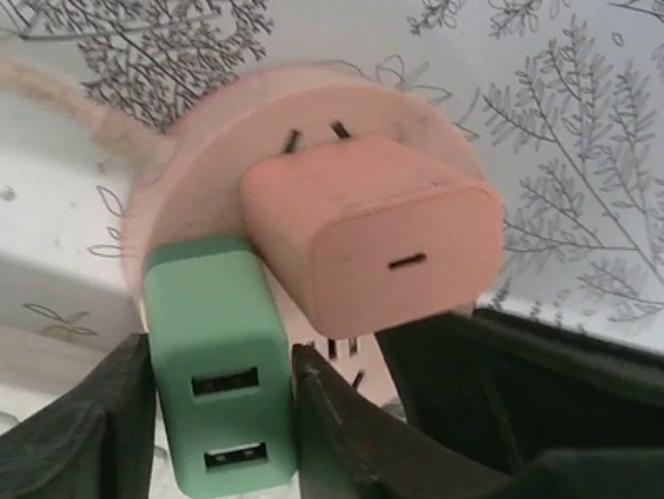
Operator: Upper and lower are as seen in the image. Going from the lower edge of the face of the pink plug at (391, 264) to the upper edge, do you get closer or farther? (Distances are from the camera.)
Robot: closer
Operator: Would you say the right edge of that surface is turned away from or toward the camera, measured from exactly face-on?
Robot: away
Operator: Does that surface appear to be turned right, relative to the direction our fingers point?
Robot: yes
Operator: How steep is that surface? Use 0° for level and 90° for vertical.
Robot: 2°
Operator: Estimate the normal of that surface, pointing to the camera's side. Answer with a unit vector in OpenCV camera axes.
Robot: [0.37, 0.36, -0.85]
